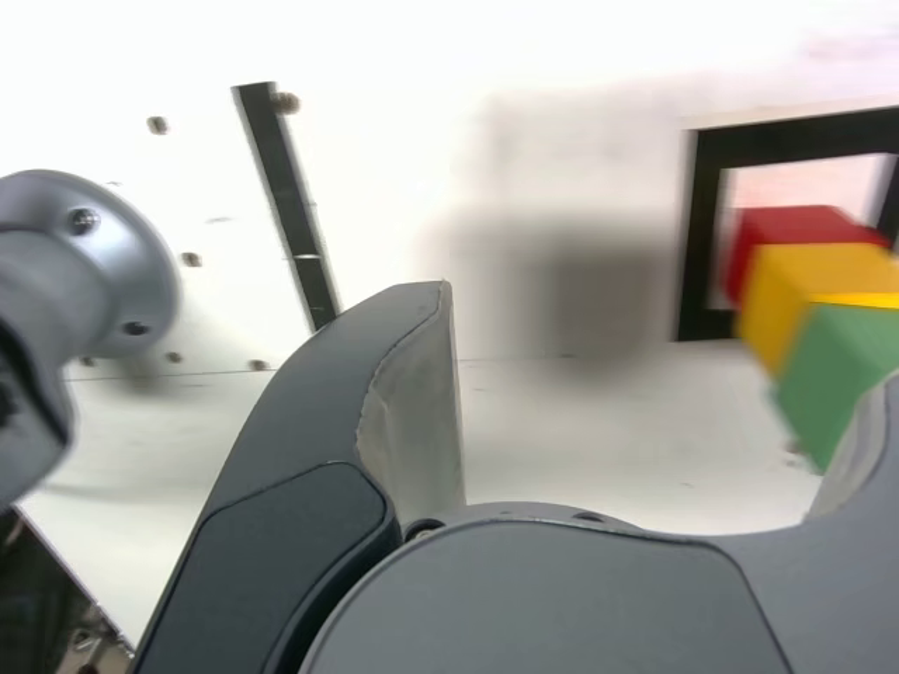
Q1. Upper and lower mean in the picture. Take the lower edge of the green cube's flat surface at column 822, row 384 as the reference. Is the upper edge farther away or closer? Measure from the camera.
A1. closer

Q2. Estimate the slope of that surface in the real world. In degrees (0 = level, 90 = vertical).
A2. 83 deg

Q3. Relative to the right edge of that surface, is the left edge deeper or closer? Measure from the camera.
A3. deeper

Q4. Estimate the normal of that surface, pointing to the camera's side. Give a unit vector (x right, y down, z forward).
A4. x=-1.00, y=0.09, z=0.03

